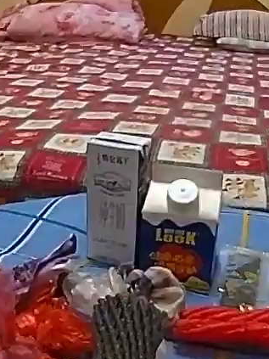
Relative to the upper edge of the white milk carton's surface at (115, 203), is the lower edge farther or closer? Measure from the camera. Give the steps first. Normal (right, down, forward): [-0.33, 0.32, -0.89]
Result: Farther
